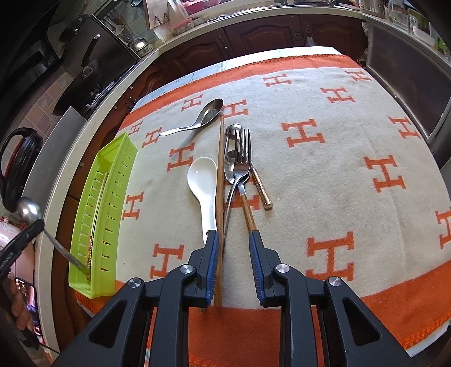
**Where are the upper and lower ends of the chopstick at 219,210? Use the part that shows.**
222,114 and 220,306

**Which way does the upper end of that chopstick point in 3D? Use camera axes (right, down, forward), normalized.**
[0.00, -0.89, 0.46]

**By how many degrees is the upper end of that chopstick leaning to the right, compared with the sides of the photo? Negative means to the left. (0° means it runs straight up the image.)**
1

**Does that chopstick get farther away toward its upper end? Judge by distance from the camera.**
yes

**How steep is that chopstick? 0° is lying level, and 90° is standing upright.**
3 degrees

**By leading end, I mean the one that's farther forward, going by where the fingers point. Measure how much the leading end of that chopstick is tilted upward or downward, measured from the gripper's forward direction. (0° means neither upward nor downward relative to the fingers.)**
up by 52 degrees

